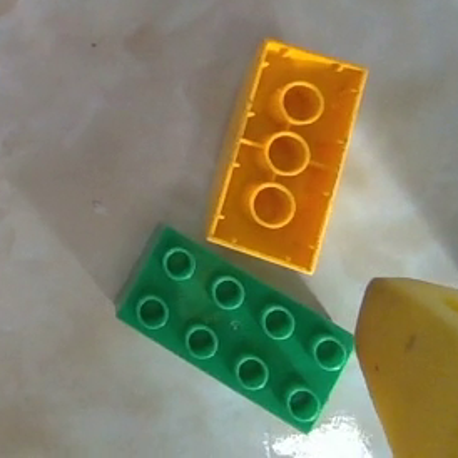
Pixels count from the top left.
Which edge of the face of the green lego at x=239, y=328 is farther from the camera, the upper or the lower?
The lower edge.

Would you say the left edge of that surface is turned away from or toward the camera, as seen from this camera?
Toward the camera.

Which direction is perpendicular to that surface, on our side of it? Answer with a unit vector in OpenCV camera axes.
[0.20, 0.09, -0.98]

